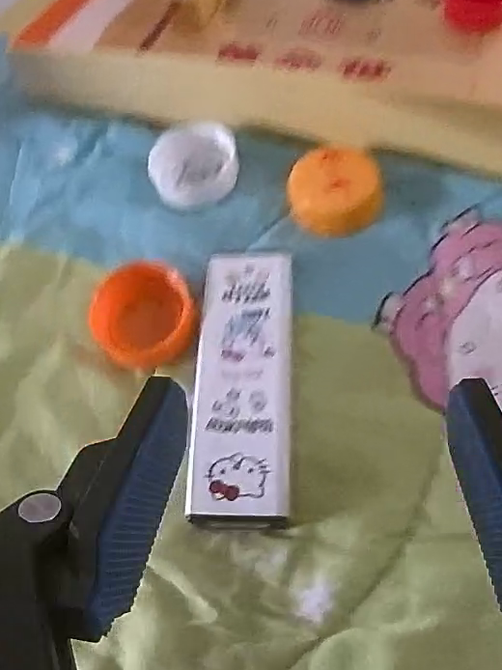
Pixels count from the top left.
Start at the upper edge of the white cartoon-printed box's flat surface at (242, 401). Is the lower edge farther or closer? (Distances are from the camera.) closer
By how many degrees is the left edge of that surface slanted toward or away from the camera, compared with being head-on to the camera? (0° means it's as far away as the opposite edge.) 11 deg away
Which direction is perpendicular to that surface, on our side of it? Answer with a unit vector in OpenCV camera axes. [-0.16, -0.47, -0.87]
